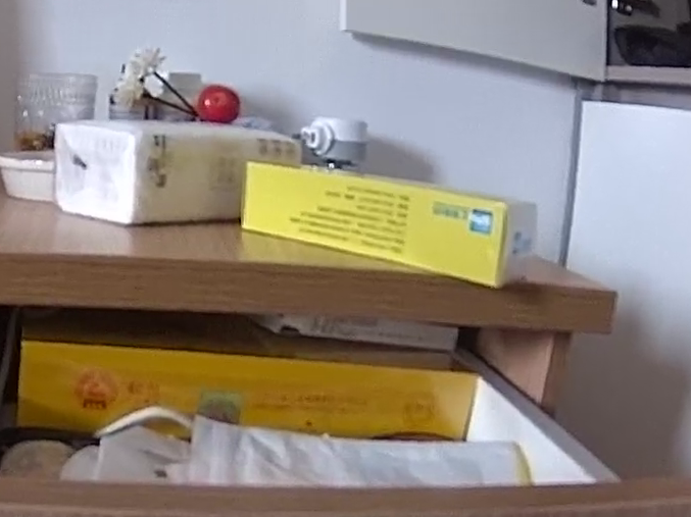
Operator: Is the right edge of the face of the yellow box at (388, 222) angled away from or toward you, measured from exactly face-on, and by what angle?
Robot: Toward me by 28 degrees.
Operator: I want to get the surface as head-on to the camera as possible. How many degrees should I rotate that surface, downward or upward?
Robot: Turn it upward by 3 degrees.
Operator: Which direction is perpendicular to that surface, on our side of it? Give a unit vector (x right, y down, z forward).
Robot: x=-0.52, y=0.09, z=-0.85
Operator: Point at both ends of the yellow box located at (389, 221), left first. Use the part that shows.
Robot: (243, 192) and (531, 256)
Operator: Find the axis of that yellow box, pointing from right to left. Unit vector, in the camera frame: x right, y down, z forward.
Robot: x=-0.84, y=-0.20, z=0.50
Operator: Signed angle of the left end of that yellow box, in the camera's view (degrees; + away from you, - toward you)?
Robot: 28
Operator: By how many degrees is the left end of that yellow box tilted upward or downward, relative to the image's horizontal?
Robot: Upward by 13 degrees.
